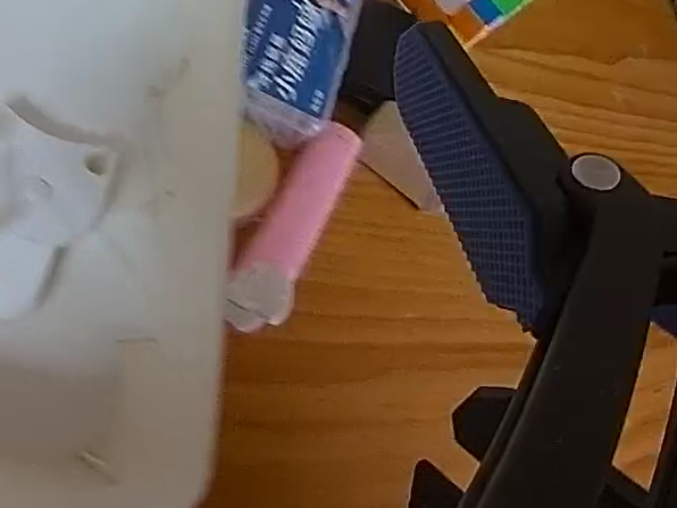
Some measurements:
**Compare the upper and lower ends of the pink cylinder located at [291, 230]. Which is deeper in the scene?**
Upper.

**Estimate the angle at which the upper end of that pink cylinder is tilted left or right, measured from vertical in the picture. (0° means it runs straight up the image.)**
Right by 27°.

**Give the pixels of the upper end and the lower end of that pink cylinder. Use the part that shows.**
[342, 124] and [236, 332]

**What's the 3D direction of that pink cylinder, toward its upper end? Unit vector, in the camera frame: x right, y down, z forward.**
(0.33, -0.82, 0.46)

